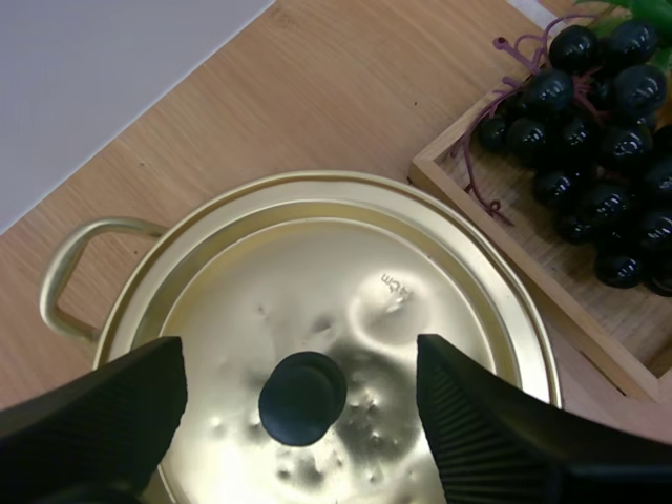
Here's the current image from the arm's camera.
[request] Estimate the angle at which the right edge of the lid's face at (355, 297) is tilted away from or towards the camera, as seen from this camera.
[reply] Towards by 5 degrees.
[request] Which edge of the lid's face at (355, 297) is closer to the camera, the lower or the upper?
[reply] Lower.
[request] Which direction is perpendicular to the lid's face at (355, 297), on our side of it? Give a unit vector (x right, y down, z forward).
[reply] x=-0.13, y=-0.25, z=-0.96
